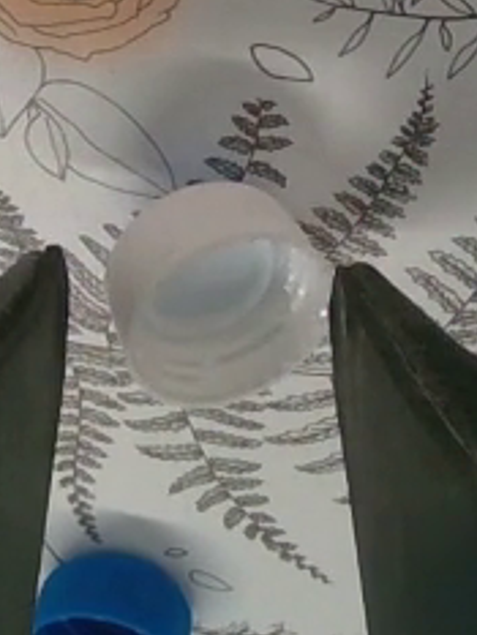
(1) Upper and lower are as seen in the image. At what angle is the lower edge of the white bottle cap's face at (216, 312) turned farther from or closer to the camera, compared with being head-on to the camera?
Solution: farther from the camera by 32°
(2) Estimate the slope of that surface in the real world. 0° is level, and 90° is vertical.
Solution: 21°
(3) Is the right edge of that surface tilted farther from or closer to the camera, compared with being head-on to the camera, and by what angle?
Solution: farther from the camera by 13°
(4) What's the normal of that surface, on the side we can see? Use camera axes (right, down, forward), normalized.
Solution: [0.20, 0.53, -0.82]
